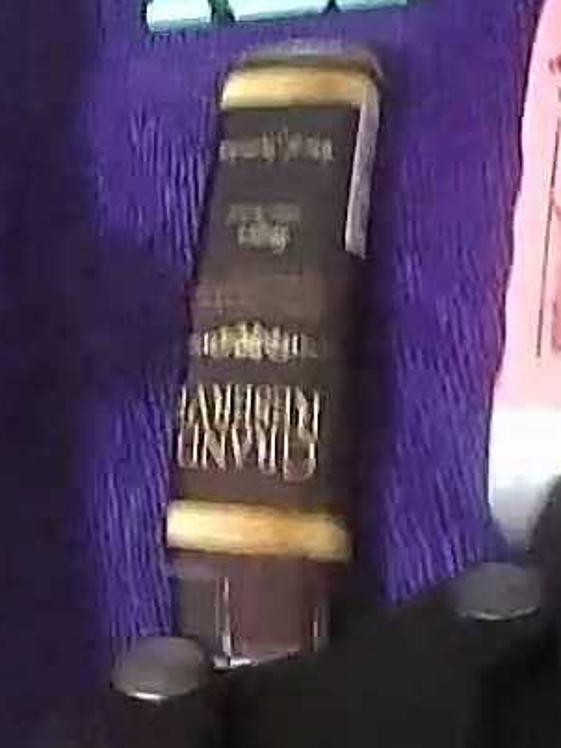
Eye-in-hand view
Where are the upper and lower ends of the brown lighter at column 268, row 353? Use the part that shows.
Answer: column 313, row 41 and column 254, row 667
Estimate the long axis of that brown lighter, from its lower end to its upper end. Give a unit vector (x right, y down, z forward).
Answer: [0.11, -0.96, 0.25]
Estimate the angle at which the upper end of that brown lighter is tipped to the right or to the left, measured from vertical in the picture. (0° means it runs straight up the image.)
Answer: right by 5°
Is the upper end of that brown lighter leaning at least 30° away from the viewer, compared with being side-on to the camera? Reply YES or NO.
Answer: NO
